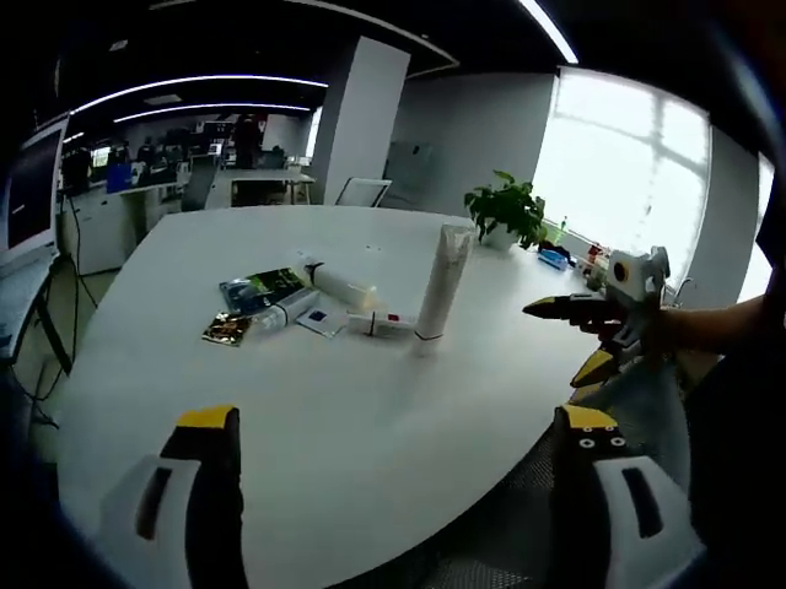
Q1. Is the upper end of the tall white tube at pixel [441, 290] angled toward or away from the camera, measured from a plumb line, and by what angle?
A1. Away by 2 deg

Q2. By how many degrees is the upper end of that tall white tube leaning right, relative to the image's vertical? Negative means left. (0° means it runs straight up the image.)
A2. 17

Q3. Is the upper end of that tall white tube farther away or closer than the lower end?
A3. Closer

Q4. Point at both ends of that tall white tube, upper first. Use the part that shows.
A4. [460, 225] and [421, 355]

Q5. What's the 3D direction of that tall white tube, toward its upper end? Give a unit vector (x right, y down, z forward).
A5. [0.19, -0.88, -0.43]

